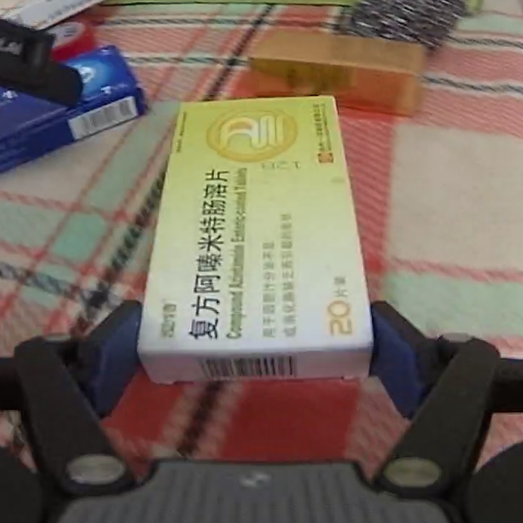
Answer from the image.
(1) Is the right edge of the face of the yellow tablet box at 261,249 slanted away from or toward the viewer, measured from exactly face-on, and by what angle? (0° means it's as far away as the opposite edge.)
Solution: 3° toward the viewer
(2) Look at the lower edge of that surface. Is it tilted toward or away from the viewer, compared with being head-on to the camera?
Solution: toward the viewer
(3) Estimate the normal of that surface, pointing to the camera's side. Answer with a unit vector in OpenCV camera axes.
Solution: (-0.04, -0.63, -0.78)
